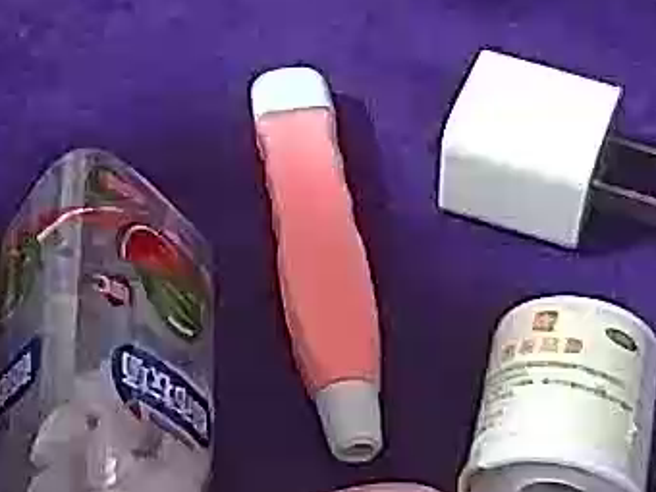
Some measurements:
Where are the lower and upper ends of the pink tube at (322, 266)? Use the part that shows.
(359, 464) and (285, 67)
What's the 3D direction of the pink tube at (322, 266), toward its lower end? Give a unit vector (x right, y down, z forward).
(0.15, 0.80, -0.58)
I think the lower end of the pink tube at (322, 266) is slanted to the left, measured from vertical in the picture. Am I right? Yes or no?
No.
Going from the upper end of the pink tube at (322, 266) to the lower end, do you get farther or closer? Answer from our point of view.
Closer.
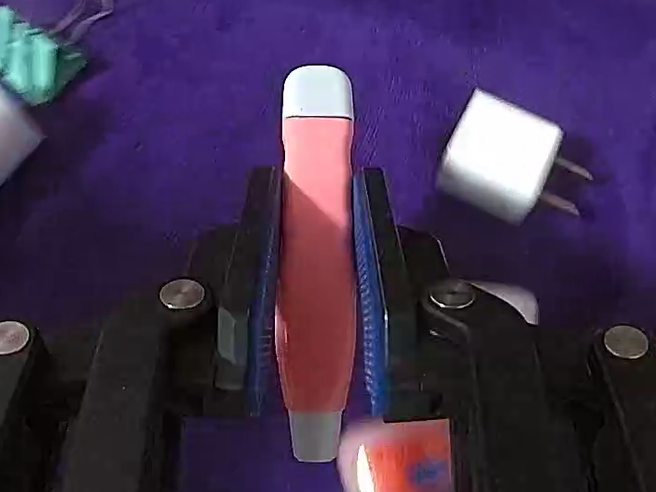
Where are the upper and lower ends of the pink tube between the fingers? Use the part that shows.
(321, 66) and (315, 461)
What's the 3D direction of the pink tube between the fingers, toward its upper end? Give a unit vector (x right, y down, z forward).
(0.01, -0.98, 0.18)
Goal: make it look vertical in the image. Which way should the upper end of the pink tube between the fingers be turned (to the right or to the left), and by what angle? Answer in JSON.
{"turn": "left", "degrees": 1}
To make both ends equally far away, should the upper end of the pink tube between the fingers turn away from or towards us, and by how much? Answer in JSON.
{"turn": "towards", "degrees": 10}
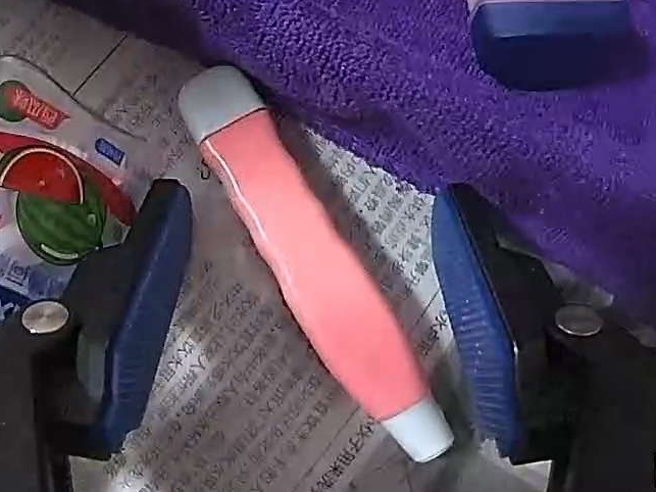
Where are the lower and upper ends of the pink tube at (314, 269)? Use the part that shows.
(434, 457) and (201, 74)
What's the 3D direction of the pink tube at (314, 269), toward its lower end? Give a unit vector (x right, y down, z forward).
(0.51, 0.85, -0.14)
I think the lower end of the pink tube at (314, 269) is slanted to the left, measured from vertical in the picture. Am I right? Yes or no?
No.
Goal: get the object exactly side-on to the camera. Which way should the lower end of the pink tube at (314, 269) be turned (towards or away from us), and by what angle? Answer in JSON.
{"turn": "away", "degrees": 8}
